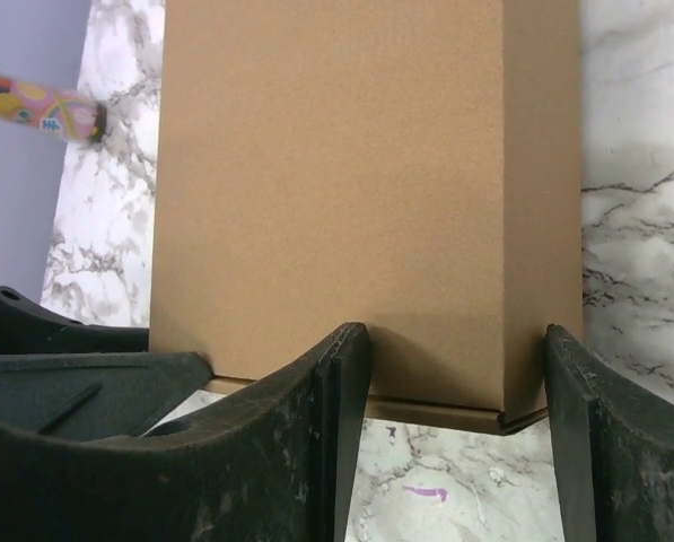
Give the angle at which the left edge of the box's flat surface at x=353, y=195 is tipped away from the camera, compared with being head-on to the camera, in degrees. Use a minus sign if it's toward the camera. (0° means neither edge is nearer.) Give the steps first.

Normal (right, down, forward): [-0.71, -0.05, -0.70]
Result: 44

